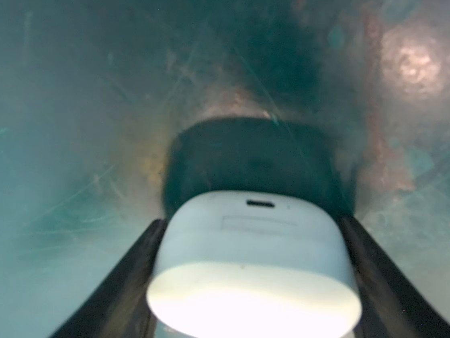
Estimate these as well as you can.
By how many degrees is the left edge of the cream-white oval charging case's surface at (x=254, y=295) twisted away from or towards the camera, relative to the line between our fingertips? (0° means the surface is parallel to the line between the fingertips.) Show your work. Normal (right, down, forward): (-0.11, 0.60, -0.79)
Line between the fingertips: (1.00, 0.02, -0.08)
Result: 2° away
